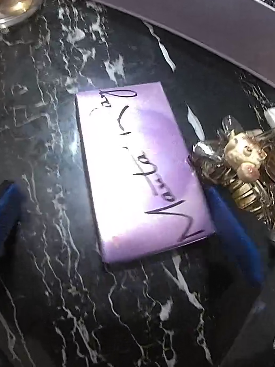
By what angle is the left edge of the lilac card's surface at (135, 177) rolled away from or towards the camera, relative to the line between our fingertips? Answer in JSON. {"direction": "towards", "degrees": 2}
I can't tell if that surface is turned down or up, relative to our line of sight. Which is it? up
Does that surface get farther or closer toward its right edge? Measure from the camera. farther
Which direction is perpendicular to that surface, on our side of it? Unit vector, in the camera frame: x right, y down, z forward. [0.14, -0.32, -0.94]
